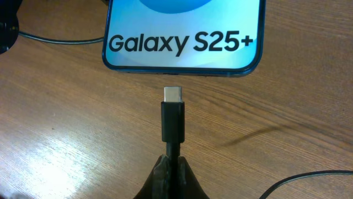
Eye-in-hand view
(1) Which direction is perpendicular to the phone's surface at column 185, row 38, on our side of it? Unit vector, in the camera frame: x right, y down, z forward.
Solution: (-0.25, -0.10, -0.96)
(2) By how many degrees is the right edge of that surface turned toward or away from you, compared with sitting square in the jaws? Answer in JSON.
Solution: {"direction": "toward", "degrees": 15}
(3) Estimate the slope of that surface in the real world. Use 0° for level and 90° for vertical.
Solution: 7 deg
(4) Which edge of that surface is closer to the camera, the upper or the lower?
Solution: The lower edge
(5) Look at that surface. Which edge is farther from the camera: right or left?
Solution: The left edge
